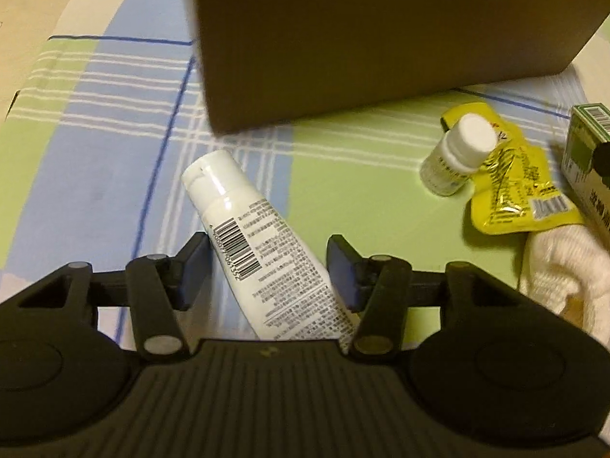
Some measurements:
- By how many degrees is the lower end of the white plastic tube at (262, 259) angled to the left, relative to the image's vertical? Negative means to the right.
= -34
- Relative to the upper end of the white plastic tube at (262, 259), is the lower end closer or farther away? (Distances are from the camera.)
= closer
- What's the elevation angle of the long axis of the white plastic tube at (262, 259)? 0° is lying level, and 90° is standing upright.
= 9°
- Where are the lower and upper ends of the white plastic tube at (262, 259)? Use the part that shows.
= (331, 354) and (197, 159)
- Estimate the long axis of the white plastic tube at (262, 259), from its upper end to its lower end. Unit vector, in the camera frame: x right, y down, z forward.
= x=0.58, y=0.76, z=-0.30
